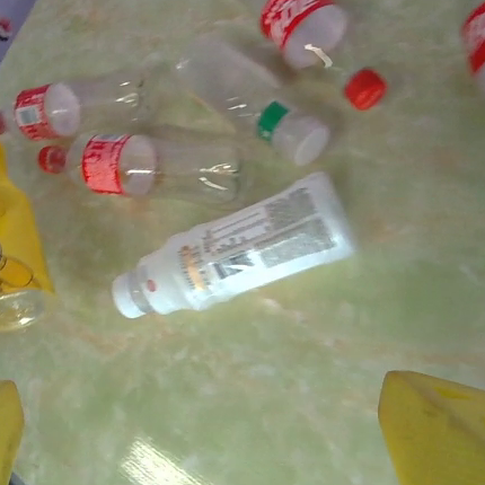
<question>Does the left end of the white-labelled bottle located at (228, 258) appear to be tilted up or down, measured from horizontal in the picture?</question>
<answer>down</answer>
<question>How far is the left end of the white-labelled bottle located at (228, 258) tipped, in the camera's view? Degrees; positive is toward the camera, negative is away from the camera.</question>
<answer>-18</answer>
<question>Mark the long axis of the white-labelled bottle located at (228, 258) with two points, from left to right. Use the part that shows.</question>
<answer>(115, 304) and (344, 211)</answer>
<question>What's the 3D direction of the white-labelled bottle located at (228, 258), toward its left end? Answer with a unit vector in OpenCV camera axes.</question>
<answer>(-0.89, 0.38, 0.24)</answer>
